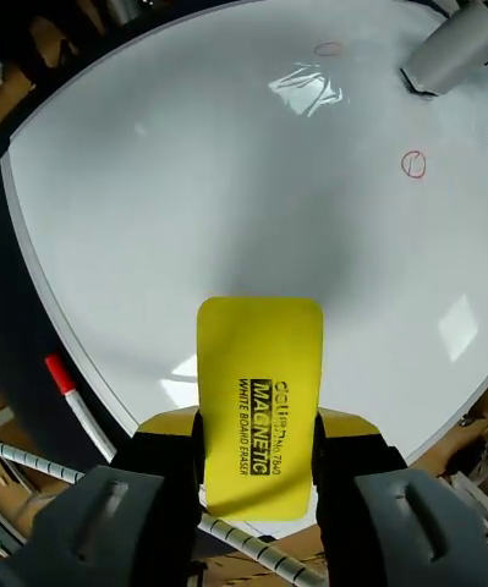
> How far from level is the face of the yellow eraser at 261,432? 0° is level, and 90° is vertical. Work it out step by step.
Normal (right, down, forward): (-0.02, -0.11, -0.99)
Up: (0.00, 0.04, -1.00)
Result: 9°
